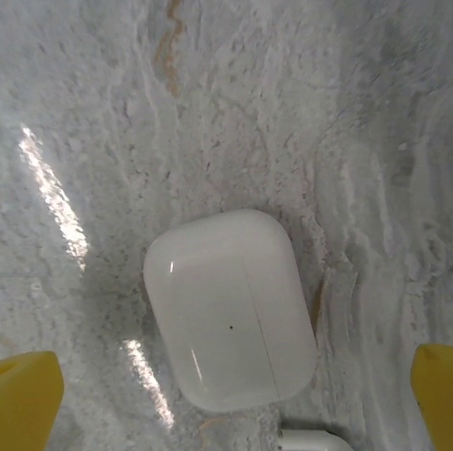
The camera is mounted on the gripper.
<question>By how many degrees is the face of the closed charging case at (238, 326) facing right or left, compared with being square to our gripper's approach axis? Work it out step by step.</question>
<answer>Normal (right, down, forward): x=-0.05, y=0.11, z=-0.99
Fingers: x=0.02, y=-0.44, z=0.90
Result: 1 degree left</answer>
